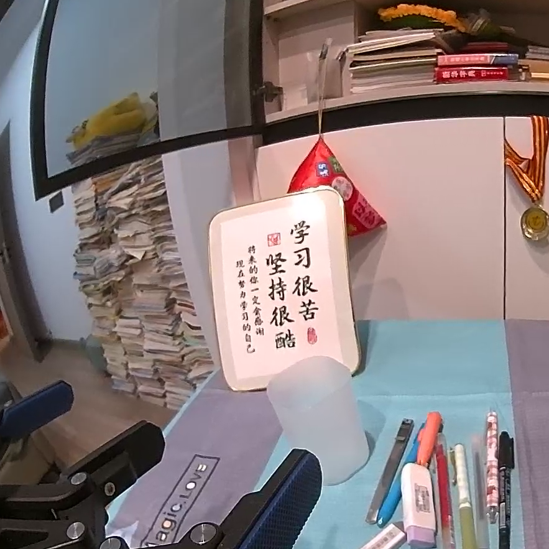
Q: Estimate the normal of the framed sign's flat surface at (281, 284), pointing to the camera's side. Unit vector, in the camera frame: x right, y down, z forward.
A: (-0.32, -0.09, -0.94)
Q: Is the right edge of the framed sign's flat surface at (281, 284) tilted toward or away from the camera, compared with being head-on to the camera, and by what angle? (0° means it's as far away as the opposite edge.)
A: Toward by 17°
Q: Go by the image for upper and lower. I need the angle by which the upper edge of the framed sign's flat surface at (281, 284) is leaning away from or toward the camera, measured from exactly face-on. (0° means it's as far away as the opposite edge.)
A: Away by 4°
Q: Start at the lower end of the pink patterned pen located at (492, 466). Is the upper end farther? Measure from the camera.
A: Yep
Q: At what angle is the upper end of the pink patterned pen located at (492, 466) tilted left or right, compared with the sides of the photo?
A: 0°
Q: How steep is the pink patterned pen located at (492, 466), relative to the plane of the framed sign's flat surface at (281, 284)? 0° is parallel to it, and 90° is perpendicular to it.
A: 60°
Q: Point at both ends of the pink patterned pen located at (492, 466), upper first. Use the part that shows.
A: (491, 410) and (492, 523)
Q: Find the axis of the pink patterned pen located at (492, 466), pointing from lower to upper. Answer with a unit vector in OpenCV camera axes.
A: (0.47, -0.37, 0.80)
